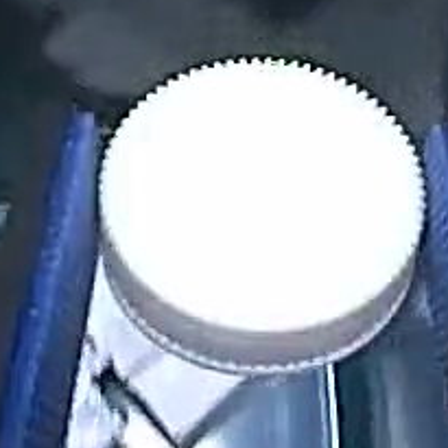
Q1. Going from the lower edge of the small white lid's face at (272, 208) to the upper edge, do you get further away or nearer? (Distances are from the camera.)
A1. Further away

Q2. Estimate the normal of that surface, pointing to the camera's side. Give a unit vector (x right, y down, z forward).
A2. x=-0.02, y=-0.40, z=-0.91

